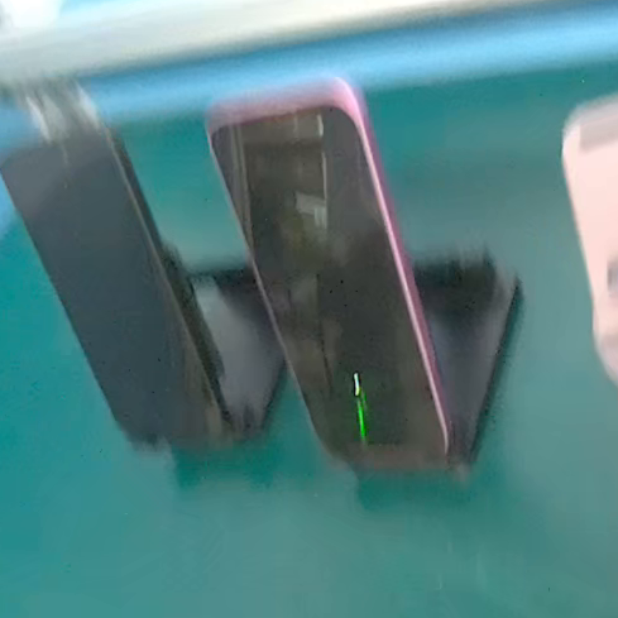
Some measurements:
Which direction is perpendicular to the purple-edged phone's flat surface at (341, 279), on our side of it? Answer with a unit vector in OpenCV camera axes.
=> x=-0.52, y=0.43, z=-0.73
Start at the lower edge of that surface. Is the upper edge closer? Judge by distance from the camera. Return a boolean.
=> True
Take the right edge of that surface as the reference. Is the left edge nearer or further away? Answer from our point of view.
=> Further away.
